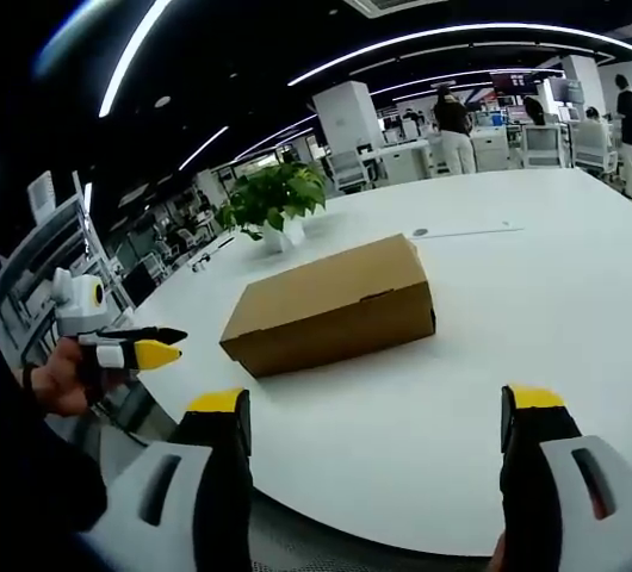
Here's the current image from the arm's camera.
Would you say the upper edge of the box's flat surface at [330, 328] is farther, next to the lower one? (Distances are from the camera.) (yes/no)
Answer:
no
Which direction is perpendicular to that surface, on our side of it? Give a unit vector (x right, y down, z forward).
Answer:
(-0.09, 0.55, -0.83)
